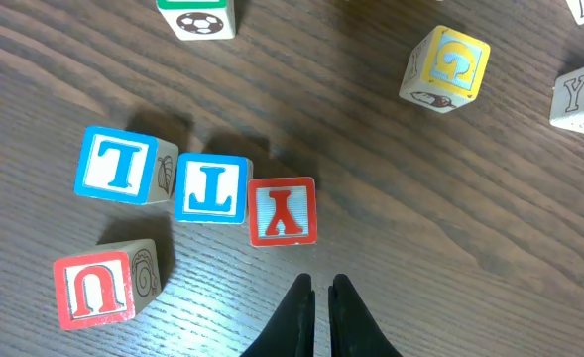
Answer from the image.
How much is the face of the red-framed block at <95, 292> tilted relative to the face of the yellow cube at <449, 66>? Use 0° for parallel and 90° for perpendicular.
6°
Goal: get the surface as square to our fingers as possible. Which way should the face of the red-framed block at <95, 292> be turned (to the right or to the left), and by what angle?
Turn it 8° left
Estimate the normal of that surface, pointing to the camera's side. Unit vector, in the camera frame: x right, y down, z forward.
x=0.05, y=-0.02, z=-1.00
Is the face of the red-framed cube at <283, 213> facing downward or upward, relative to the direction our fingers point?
Up
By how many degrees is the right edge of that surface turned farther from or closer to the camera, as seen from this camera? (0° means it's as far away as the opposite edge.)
0°
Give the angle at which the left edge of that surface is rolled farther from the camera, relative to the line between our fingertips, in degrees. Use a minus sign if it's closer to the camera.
-6
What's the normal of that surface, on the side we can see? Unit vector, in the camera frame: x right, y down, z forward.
x=0.03, y=-0.01, z=-1.00
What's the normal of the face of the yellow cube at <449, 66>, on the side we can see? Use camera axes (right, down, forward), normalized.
x=-0.05, y=0.02, z=-1.00
